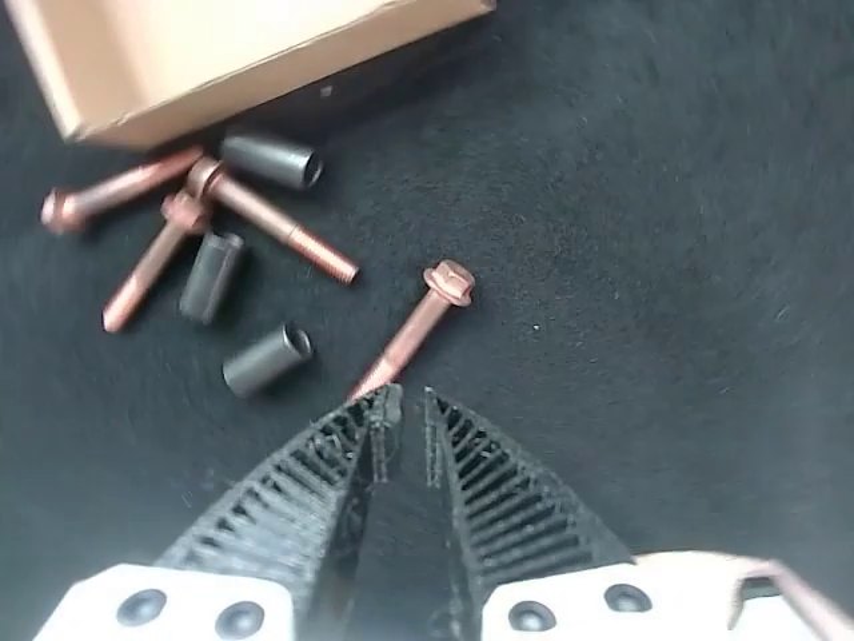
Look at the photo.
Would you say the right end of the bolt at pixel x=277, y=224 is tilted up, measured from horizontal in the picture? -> No
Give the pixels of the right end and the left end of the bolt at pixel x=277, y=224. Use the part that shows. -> x=355, y=276 and x=193, y=166
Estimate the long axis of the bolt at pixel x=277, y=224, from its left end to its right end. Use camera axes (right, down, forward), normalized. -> (0.82, 0.56, 0.07)
